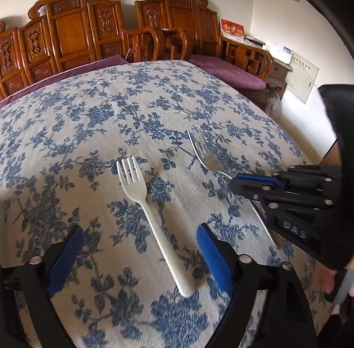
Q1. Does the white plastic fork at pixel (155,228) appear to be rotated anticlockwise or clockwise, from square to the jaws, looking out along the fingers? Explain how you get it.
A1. Ends: upper (121,159); lower (191,295)
Axis, lower to upper (right, down, forward): (-0.51, -0.74, 0.44)
Fingers: (-0.22, -0.22, 0.95)
Result: anticlockwise

